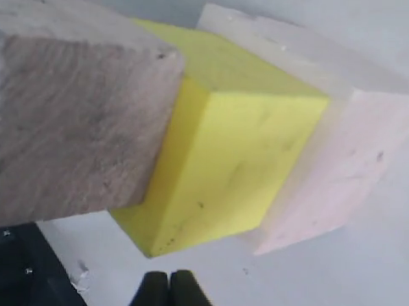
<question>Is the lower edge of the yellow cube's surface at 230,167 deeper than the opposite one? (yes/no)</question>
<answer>Yes</answer>
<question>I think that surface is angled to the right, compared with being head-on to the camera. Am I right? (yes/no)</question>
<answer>Yes</answer>
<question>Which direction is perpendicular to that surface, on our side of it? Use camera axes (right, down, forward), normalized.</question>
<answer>x=0.63, y=0.50, z=-0.60</answer>
